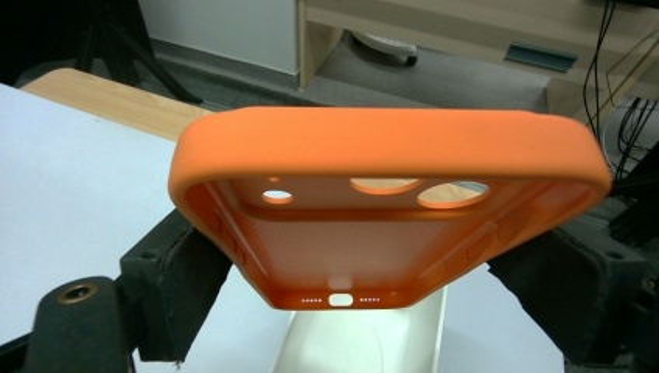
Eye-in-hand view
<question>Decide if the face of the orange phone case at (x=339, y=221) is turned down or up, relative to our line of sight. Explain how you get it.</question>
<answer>Normal (right, down, forward): (0.00, 0.88, -0.48)
Result: down</answer>
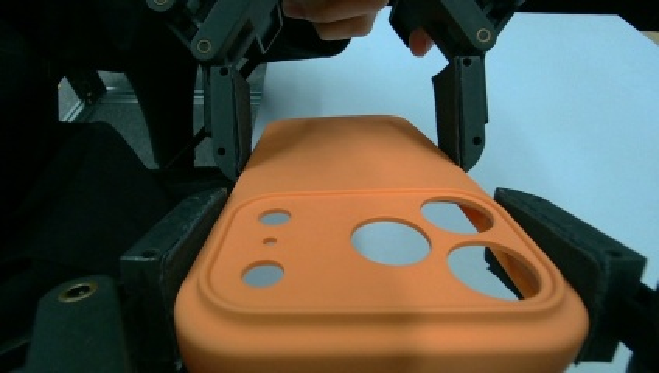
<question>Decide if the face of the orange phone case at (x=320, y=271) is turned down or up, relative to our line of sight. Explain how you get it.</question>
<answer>Normal (right, down, forward): (0.00, -0.87, -0.49)
Result: up</answer>
